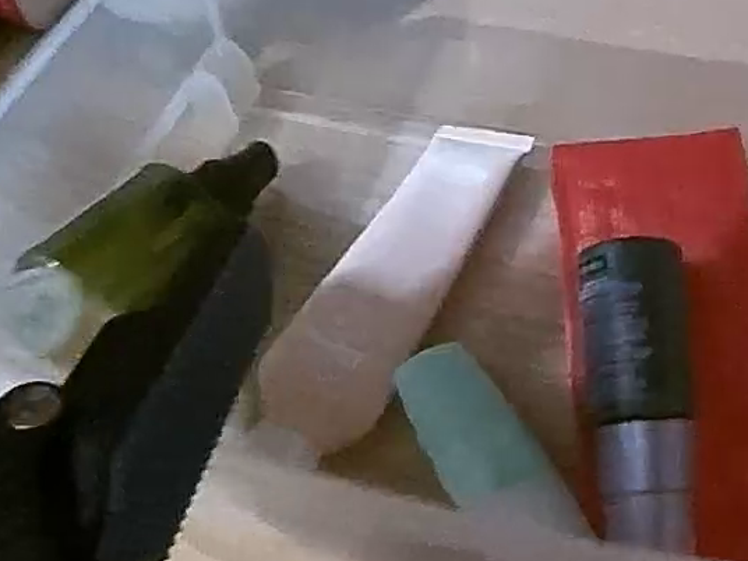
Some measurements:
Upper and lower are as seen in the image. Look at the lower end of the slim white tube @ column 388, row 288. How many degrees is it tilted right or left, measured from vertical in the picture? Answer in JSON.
{"direction": "left", "degrees": 33}
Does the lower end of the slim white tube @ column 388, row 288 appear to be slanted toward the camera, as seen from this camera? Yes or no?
Yes.
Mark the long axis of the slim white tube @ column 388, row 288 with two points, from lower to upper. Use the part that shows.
column 278, row 457 and column 498, row 116
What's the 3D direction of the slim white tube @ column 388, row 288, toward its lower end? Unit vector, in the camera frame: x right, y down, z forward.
x=-0.48, y=0.73, z=-0.48
